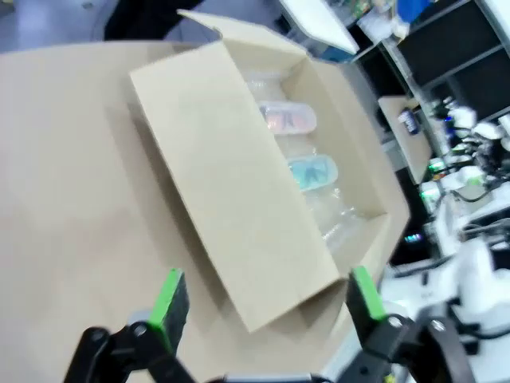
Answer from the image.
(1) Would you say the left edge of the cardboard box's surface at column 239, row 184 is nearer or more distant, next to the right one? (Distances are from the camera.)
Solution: nearer
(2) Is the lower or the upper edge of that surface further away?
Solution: the upper edge
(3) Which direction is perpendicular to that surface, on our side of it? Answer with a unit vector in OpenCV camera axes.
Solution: x=0.25, y=-0.17, z=-0.95
